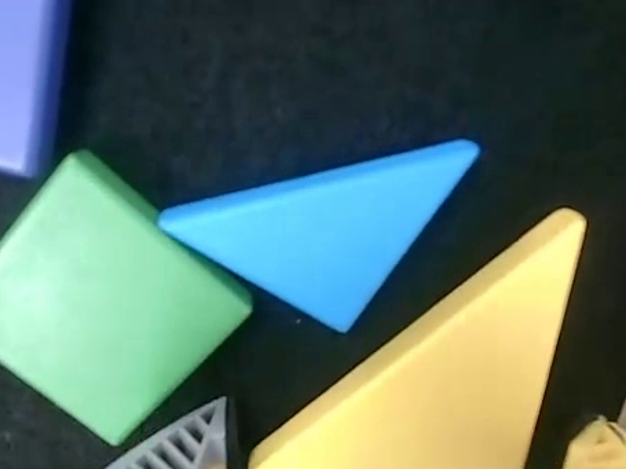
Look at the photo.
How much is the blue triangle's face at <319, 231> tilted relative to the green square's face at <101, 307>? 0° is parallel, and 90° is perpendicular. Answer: 0 deg
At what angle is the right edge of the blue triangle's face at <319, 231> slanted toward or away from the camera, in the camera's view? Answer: 4 deg away from the camera
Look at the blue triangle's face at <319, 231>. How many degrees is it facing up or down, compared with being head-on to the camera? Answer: 14 deg down
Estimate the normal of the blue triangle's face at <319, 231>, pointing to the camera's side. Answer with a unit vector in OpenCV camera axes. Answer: [0.06, 0.25, -0.97]
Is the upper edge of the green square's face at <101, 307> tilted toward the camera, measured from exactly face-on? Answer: yes
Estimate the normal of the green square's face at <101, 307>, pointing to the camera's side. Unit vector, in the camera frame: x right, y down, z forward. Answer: [0.07, 0.25, -0.96]
